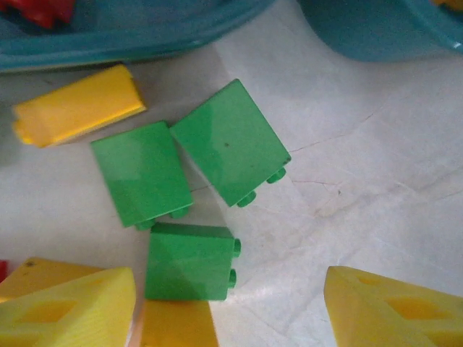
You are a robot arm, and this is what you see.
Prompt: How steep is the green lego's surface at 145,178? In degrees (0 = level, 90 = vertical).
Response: 1 degree.

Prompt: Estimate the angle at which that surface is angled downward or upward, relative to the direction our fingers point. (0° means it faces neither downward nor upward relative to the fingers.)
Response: Up by 16 degrees.

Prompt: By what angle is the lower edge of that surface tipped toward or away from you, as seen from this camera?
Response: Away by 10 degrees.

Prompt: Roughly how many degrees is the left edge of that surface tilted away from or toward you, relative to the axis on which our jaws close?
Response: Toward by 10 degrees.

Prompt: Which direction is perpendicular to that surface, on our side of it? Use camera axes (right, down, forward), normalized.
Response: x=0.19, y=0.16, z=-0.97

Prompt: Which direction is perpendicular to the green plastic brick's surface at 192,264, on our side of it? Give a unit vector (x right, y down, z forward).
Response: x=0.21, y=0.15, z=-0.97

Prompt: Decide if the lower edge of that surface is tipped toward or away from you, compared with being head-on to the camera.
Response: Away.

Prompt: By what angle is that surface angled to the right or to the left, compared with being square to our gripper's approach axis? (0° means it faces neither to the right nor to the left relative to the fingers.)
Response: Right by 12 degrees.

